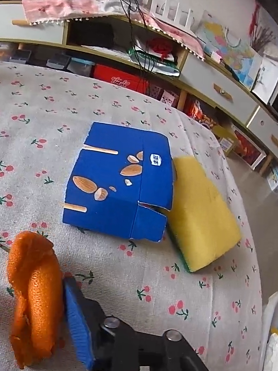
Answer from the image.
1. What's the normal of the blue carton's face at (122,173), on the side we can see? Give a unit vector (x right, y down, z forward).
[0.19, -0.70, -0.69]
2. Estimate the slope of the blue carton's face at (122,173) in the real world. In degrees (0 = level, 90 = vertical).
16 deg
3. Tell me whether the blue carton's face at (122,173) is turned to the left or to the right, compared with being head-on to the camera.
to the right
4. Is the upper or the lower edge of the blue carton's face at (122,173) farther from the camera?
the upper edge
